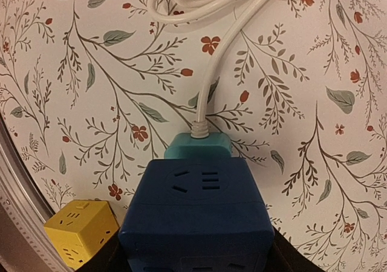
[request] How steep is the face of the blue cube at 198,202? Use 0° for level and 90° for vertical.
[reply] 82°
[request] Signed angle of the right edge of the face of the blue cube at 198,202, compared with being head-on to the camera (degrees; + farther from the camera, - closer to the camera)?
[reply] -2
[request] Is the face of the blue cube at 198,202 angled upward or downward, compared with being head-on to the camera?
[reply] up
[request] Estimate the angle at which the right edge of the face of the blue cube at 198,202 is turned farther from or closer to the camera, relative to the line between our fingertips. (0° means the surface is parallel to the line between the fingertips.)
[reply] 0°
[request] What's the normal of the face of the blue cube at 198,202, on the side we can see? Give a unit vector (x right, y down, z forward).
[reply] x=-0.03, y=-0.92, z=-0.39
